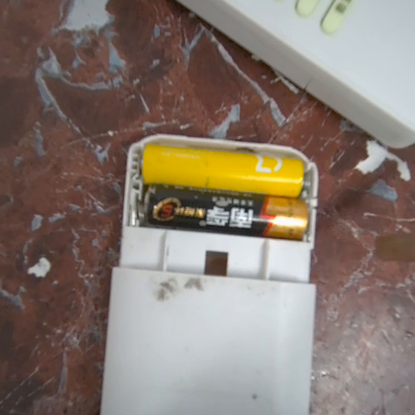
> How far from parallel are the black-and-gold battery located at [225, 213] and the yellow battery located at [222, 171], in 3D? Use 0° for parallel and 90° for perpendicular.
1 deg
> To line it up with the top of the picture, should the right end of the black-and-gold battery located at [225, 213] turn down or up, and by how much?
turn it up by 8 deg
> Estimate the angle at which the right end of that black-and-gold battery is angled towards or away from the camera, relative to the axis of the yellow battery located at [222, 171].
0 deg
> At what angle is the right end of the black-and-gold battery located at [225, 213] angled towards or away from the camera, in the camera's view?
away by 4 deg
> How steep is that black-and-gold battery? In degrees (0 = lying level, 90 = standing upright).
2 deg
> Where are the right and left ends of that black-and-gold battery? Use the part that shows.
[308, 224] and [144, 202]
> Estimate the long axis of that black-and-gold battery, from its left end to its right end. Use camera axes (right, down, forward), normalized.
(0.99, 0.12, 0.01)
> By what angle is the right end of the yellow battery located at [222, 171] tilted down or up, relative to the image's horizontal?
down by 7 deg
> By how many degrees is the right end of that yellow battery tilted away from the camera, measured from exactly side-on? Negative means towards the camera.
3
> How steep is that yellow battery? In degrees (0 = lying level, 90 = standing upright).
1 deg
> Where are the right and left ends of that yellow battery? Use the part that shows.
[303, 180] and [142, 162]
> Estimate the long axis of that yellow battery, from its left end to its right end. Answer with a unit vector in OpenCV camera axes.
(0.99, 0.11, 0.02)
